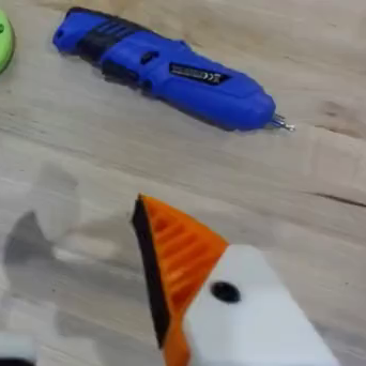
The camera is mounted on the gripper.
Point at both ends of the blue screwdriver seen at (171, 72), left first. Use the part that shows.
(62, 17) and (291, 132)
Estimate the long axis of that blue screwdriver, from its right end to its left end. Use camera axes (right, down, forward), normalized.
(-0.85, -0.51, -0.14)
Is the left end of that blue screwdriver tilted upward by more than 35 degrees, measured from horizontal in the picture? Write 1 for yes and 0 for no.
0
